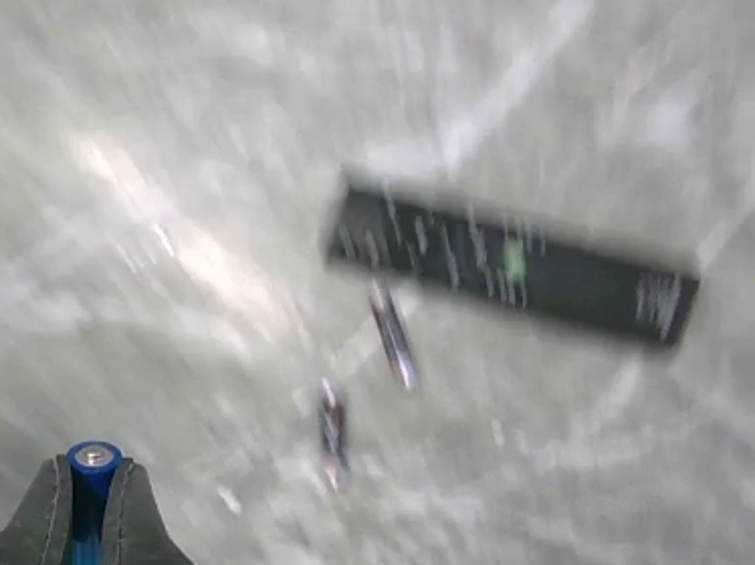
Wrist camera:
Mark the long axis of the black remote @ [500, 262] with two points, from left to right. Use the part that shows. [336, 216] and [690, 316]
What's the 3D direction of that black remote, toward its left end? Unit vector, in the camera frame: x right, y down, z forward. (-0.95, -0.31, -0.02)
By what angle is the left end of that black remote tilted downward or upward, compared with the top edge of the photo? 16 degrees up
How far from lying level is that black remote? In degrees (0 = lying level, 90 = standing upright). 1 degree
